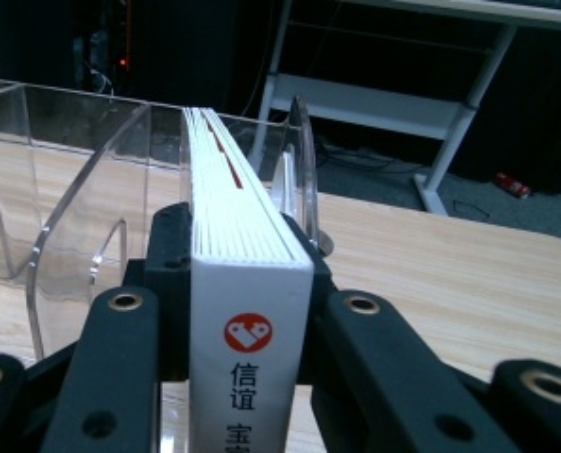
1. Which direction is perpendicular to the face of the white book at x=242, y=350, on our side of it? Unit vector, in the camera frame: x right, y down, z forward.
x=0.23, y=0.29, z=-0.93
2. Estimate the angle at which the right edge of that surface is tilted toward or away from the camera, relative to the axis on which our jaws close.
1 degree away from the camera
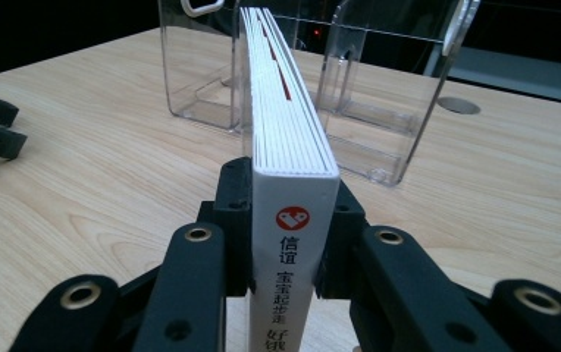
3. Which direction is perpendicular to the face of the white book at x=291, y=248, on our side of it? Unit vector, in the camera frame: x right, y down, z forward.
x=0.11, y=0.50, z=-0.86
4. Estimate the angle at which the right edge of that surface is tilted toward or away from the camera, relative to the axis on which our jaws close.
1 degree away from the camera
